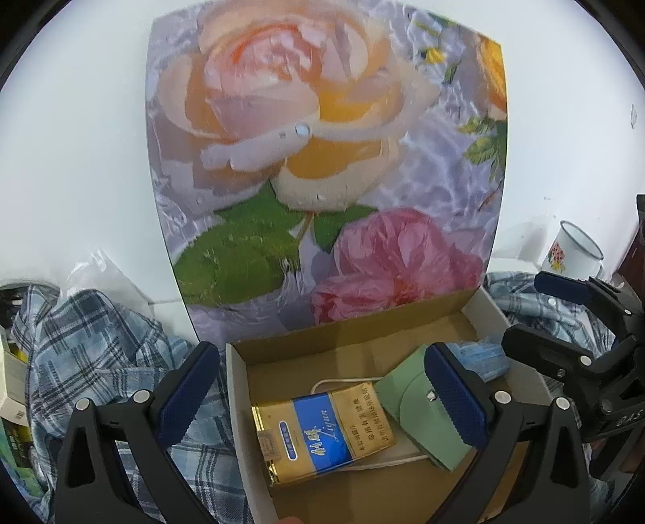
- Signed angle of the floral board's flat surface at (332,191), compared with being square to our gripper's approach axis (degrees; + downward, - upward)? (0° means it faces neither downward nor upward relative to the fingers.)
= 13
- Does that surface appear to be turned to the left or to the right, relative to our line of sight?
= To the right
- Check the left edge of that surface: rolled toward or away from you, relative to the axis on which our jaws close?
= Toward me
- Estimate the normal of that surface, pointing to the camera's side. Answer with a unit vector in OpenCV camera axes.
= [0.16, 0.43, -0.89]
